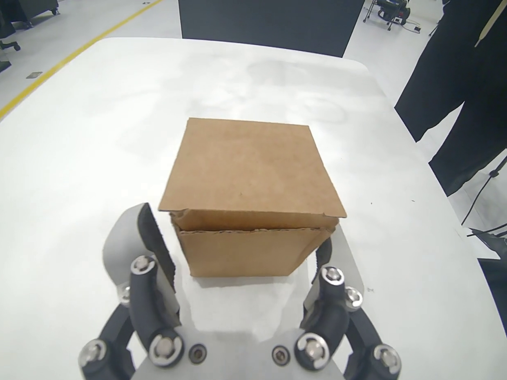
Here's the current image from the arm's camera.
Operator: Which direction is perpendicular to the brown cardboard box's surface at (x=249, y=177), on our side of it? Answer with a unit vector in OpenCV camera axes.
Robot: x=0.09, y=-0.70, z=-0.70
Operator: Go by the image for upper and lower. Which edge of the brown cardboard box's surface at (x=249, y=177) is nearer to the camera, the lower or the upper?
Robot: lower
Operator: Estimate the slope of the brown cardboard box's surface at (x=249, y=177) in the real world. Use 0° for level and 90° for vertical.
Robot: 6 deg
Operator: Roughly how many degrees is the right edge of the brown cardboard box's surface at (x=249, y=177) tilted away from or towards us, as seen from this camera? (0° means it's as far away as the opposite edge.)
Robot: away by 7 deg
